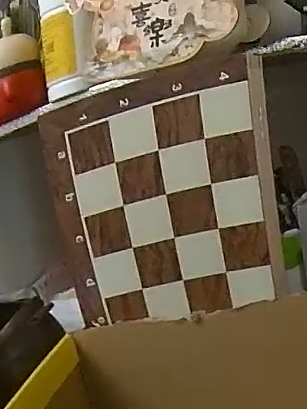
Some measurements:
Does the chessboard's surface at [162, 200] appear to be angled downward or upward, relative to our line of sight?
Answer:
Downward
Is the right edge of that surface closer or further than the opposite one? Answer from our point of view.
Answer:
Closer
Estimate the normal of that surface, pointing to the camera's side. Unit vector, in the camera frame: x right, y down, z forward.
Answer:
x=-0.34, y=0.20, z=-0.92
